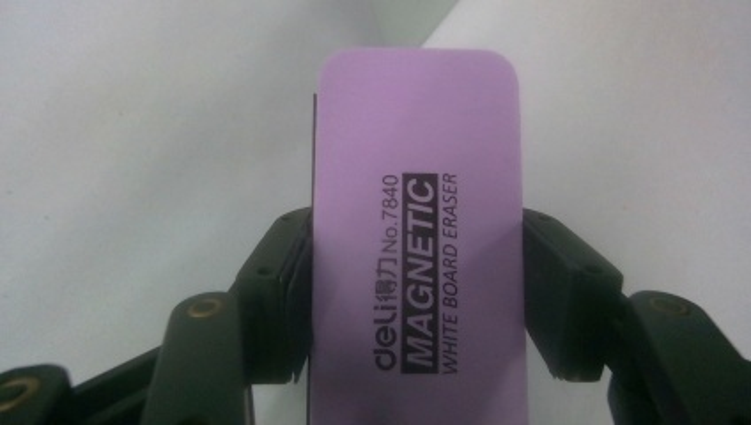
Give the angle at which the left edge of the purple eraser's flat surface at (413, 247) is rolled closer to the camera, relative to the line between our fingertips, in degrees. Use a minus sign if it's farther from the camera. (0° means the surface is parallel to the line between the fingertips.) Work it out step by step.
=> Normal (right, down, forward): [0.03, -0.11, -0.99]
Line between the fingertips: [1.00, 0.00, 0.00]
Result: 2
